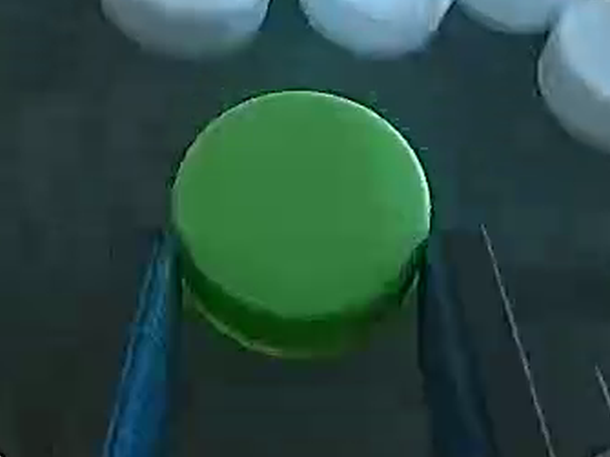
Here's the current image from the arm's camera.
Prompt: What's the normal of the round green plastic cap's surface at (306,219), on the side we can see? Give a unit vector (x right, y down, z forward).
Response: (0.01, -0.45, -0.89)

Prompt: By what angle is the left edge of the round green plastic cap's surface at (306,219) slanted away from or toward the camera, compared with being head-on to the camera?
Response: Toward the camera by 1°.

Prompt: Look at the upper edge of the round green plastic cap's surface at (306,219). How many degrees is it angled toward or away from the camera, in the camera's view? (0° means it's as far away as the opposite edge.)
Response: Away from the camera by 27°.

